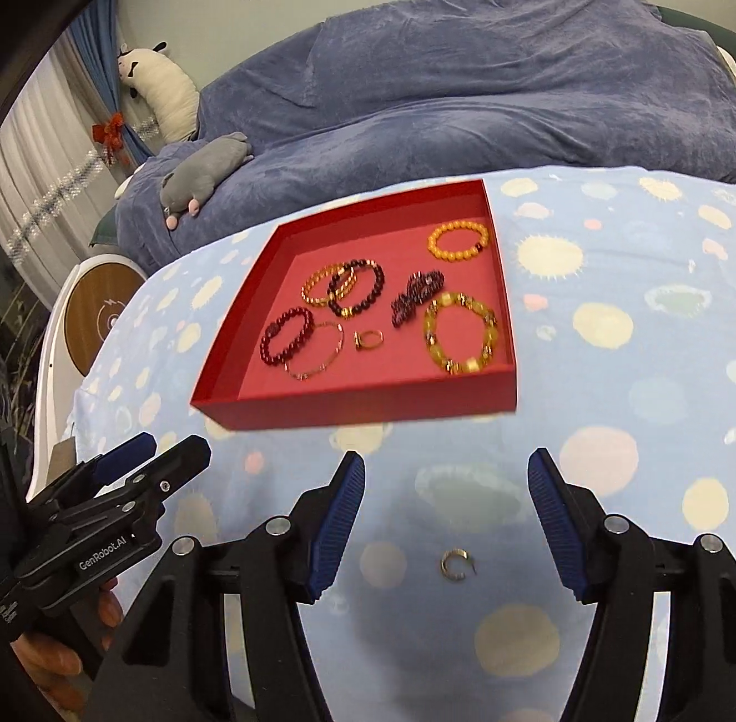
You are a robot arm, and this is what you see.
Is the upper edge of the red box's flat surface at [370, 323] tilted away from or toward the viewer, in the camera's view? Away.
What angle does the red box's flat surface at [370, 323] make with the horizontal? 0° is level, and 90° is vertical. 0 degrees.
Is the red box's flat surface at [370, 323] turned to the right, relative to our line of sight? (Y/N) N
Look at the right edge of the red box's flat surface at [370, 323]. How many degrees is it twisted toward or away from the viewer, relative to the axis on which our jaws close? Toward by 11 degrees.
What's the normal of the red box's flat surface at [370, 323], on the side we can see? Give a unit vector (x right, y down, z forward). x=-0.36, y=-0.57, z=-0.73
